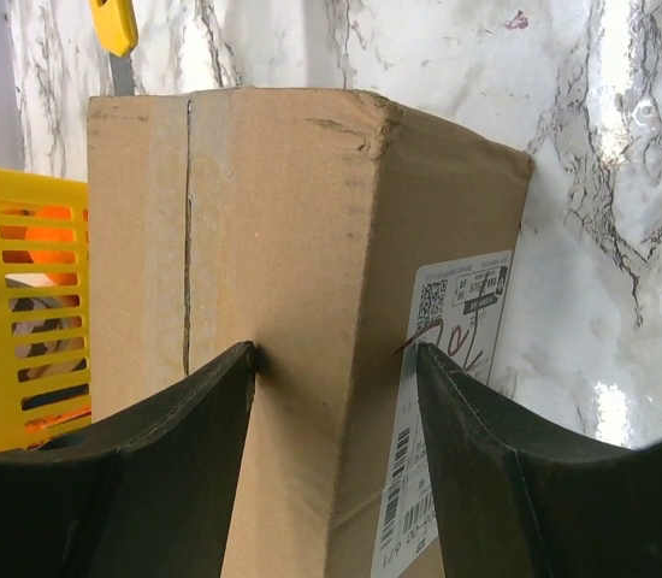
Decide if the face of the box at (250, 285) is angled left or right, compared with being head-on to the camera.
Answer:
Left
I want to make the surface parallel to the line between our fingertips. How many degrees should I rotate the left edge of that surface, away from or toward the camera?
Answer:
Turn it 41 degrees toward the camera
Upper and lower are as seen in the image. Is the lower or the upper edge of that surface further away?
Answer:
The lower edge
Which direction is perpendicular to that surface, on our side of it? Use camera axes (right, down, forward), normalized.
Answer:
[-0.69, 0.10, -0.72]
